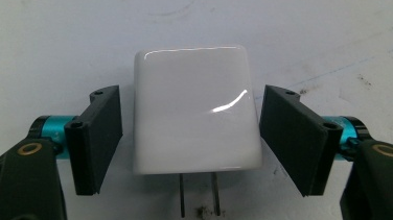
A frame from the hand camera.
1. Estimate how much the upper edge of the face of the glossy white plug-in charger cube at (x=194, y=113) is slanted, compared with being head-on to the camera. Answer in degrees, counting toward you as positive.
-12
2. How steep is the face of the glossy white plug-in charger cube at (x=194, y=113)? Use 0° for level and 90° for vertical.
2 deg
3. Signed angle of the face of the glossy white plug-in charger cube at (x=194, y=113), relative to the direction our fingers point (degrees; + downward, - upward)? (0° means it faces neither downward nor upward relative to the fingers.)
-33
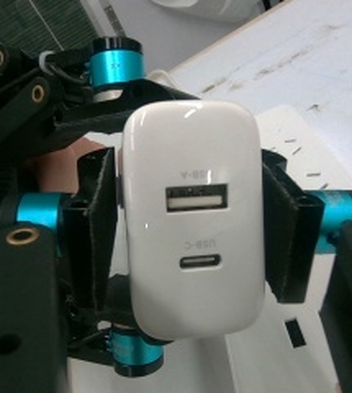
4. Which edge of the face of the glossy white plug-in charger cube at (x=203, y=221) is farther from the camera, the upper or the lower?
the lower edge
